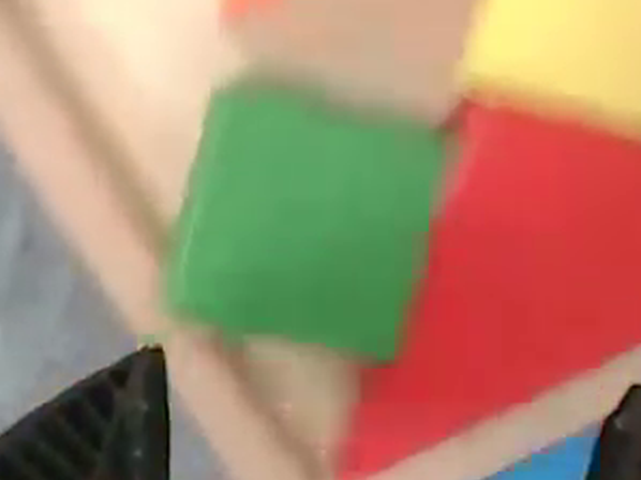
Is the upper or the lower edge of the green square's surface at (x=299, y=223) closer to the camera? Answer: upper
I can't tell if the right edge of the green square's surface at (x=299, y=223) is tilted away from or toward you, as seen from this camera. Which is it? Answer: away
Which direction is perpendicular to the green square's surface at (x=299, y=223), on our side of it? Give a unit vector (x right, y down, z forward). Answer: (0.18, 0.19, -0.96)
